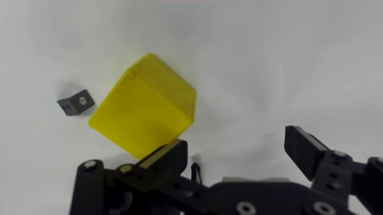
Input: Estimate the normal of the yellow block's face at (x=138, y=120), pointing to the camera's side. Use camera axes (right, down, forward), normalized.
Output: [-0.04, 0.46, -0.89]
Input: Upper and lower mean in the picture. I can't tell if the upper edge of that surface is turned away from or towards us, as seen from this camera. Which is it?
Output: towards
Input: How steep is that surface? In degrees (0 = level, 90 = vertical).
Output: 2°
